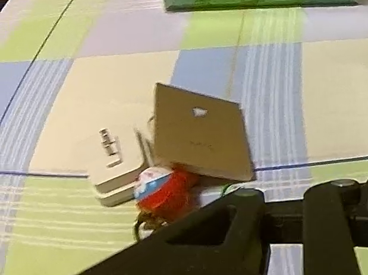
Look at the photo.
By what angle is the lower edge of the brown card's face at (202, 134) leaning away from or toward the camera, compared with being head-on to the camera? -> Toward the camera by 44°.
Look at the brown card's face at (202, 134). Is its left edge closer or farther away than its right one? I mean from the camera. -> Closer.
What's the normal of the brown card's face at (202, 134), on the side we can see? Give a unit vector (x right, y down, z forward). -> [0.27, -0.66, -0.70]
